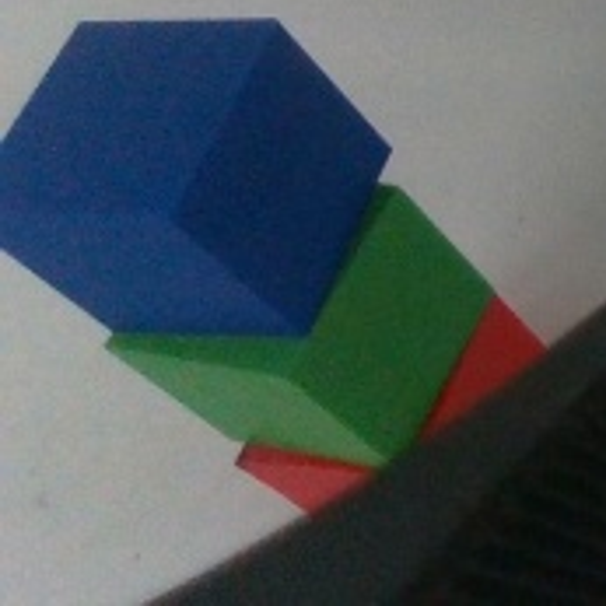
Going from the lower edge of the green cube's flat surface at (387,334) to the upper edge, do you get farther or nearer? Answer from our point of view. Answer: Nearer
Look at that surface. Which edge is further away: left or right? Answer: Right
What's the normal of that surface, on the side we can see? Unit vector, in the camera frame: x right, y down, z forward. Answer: (0.68, 0.17, -0.71)
